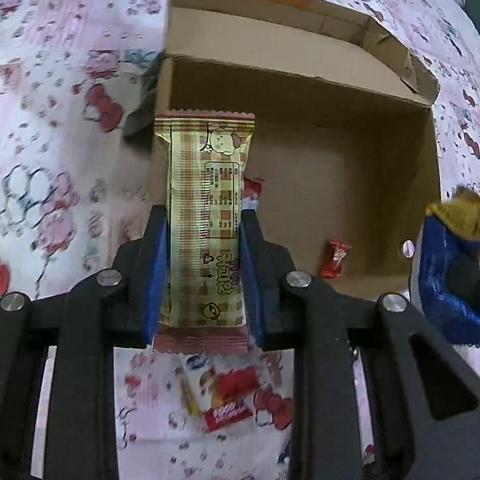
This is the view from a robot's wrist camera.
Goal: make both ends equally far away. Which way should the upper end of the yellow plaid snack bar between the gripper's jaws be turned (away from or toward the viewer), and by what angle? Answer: turn it 5 deg away from the viewer
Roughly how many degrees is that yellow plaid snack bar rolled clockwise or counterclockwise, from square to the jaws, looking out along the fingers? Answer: 3 deg CW
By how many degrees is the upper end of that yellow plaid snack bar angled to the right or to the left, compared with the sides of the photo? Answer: 3 deg right
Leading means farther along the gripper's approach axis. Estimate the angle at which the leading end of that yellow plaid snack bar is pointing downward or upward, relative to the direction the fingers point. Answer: 65 deg up
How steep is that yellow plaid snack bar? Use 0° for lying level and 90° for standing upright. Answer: 19 deg
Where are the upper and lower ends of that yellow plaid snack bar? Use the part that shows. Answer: <210, 111> and <200, 328>
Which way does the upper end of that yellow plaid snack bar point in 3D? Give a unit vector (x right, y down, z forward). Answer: (0.04, -0.99, -0.14)
